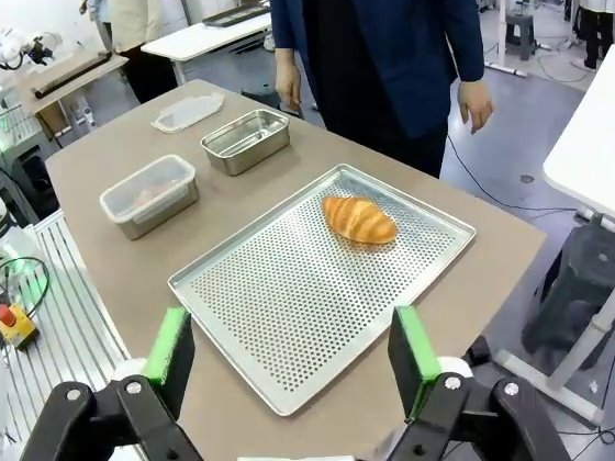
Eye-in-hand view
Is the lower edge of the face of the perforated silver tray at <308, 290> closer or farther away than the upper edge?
Closer.

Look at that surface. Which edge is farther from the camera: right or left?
Left.

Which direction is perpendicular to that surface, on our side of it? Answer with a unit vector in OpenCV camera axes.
(-0.14, -0.71, -0.69)

